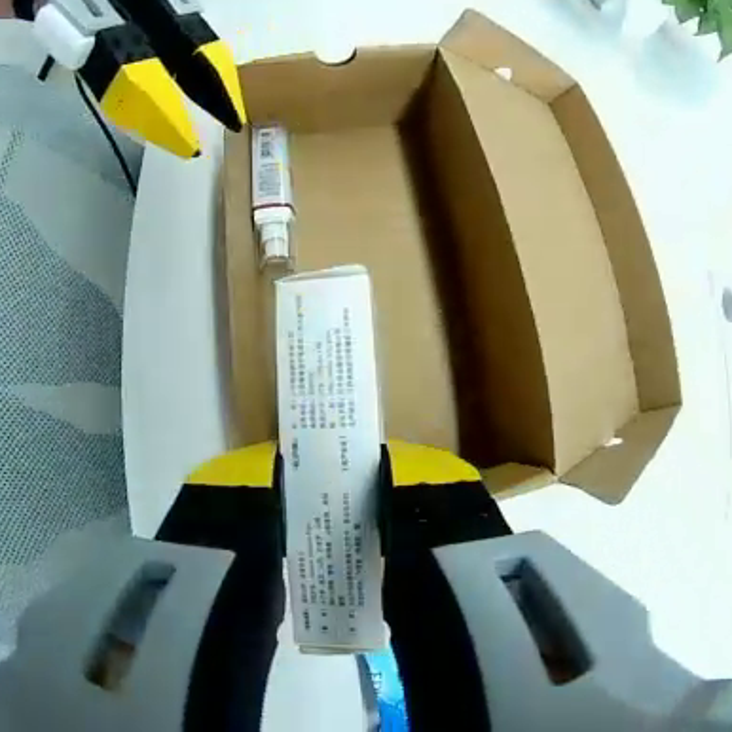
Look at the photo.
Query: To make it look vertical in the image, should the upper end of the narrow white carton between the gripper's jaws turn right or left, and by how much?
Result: Turn it 2 degrees right.
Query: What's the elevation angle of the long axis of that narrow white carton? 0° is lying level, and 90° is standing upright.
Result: 1 degree.
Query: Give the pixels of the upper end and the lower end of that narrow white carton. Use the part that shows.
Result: (324, 267) and (335, 652)
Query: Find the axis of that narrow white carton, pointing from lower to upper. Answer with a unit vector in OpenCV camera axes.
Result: [-0.05, -0.99, 0.11]
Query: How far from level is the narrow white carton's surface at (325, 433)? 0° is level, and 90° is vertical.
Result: 5 degrees.
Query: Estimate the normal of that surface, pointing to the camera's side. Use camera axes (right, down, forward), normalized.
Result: [-0.03, -0.11, -0.99]
